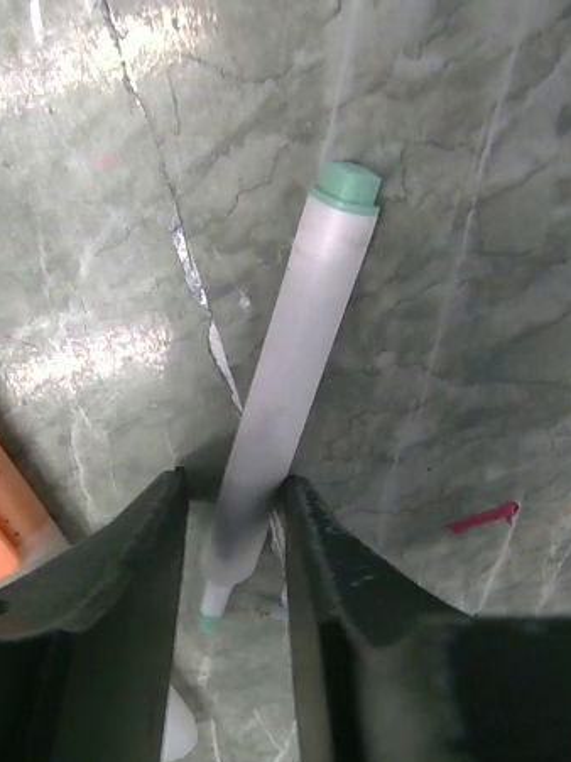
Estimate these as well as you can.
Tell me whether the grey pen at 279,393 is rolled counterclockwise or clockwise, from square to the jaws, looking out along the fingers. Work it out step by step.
Ends: upper 353,163; lower 207,618
Axis, lower to upper (right, down, forward): (0.28, -0.86, -0.42)
Fingers: (-0.01, -0.74, 0.67)
Result: Clockwise

